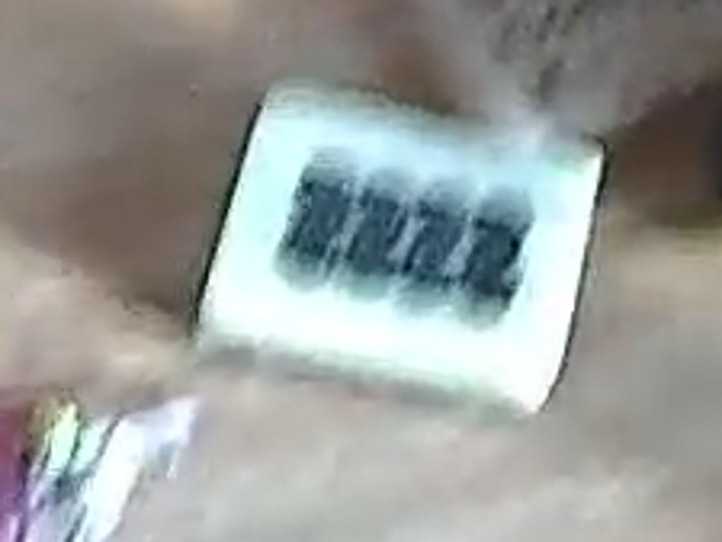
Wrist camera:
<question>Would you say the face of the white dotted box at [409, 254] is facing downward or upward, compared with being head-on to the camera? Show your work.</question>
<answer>Normal (right, down, forward): [0.10, -0.28, -0.96]
Result: Up</answer>
